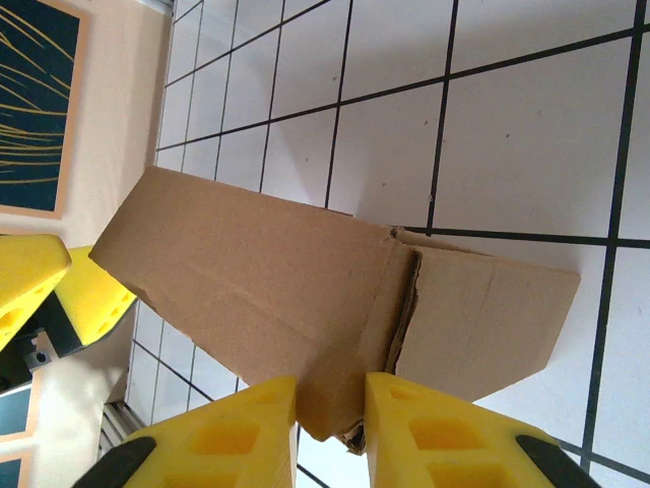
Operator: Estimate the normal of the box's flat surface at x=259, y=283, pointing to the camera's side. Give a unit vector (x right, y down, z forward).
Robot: (-0.61, -0.29, -0.74)
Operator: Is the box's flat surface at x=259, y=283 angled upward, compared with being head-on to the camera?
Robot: yes
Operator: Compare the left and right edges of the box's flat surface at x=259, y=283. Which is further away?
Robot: the left edge
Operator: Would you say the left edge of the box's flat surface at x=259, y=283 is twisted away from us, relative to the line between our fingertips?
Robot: yes
